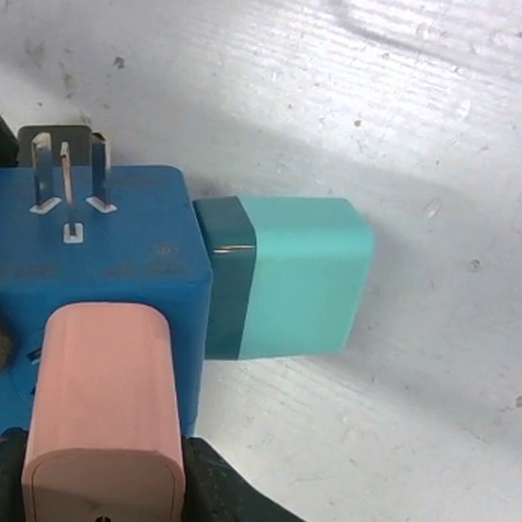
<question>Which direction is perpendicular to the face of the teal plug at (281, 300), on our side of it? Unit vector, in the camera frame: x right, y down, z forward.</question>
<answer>x=0.31, y=0.47, z=-0.83</answer>
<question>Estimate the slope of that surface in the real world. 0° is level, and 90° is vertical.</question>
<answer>35 deg</answer>
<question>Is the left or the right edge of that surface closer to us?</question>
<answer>the left edge</answer>
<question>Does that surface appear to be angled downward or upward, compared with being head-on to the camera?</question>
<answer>downward</answer>
